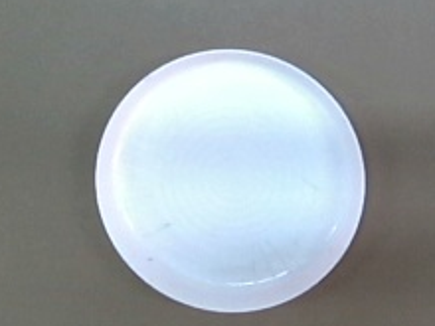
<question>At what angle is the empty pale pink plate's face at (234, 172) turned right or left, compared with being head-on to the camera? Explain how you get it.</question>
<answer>Normal (right, down, forward): (-0.12, 0.19, -0.97)
Result: Left by 6 degrees</answer>
